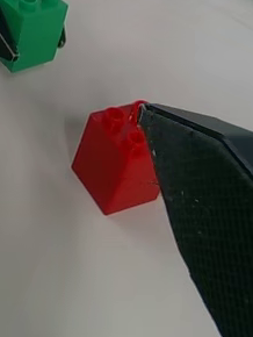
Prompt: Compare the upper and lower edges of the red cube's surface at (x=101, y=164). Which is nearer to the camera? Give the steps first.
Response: Normal (right, down, forward): x=-0.78, y=0.22, z=-0.58
Result: Upper.

